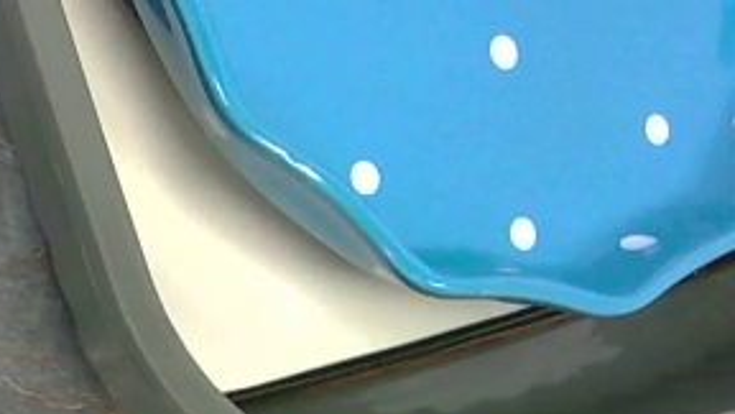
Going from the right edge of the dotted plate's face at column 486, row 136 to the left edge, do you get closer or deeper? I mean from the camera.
closer
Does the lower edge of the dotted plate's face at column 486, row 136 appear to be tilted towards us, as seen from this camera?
yes
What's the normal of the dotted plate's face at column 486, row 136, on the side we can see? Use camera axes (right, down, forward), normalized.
x=0.62, y=-0.31, z=-0.72
